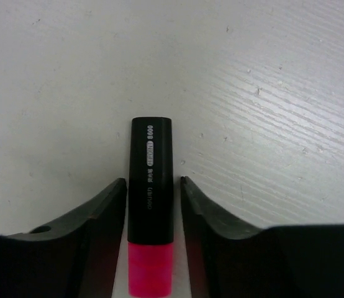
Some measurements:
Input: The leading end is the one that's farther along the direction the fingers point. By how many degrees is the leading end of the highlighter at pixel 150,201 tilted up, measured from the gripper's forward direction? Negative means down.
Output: 36
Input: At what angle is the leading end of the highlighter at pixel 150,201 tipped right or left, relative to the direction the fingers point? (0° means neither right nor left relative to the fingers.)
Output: 0 deg
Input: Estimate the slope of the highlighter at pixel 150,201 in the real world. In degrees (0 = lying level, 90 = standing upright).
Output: 5 deg
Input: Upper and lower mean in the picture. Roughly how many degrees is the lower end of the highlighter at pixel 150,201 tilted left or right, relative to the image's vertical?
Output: 0 deg
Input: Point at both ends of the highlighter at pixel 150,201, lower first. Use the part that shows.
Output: 150,297 and 150,117
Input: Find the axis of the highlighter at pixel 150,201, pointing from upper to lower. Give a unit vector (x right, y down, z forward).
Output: x=0.01, y=1.00, z=-0.08
